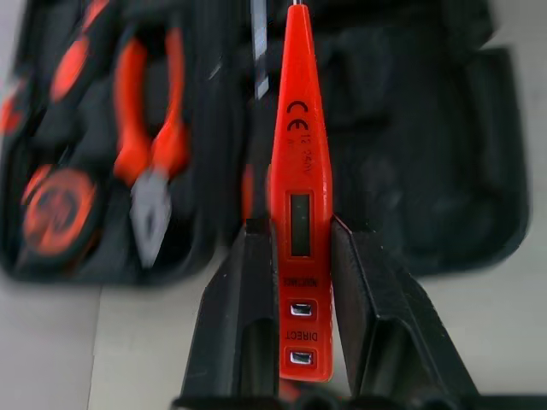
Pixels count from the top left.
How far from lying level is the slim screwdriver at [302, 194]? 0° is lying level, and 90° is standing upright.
11°
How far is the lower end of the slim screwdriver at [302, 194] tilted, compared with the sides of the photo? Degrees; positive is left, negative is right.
-2
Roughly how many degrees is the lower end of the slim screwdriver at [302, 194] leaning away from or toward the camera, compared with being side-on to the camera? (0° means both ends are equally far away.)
3° toward
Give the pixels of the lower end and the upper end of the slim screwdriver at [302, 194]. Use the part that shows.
[307, 381] and [297, 0]
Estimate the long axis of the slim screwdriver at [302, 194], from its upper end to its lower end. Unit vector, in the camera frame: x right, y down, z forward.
[0.03, 1.00, -0.01]
